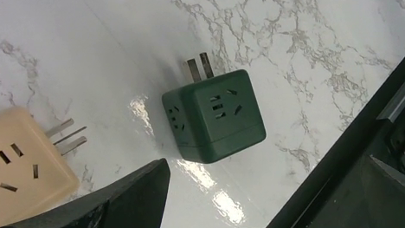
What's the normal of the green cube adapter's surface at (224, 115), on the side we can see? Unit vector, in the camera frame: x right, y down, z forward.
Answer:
(0.39, -0.06, -0.92)
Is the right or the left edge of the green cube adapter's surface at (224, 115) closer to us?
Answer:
left
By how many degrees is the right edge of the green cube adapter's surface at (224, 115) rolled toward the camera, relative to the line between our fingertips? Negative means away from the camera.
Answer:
-34
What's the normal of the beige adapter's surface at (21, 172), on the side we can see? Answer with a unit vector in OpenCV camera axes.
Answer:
(0.41, -0.07, -0.91)
